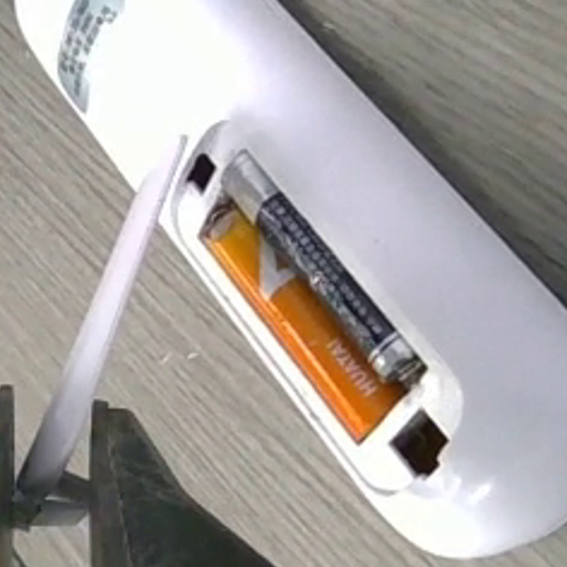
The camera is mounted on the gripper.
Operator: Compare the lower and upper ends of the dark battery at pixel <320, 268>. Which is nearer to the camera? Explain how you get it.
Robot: Ends: lower <414, 380>; upper <228, 161>
Axis, upper to lower (right, down, forward): [0.59, 0.73, -0.34]
Result: Lower.
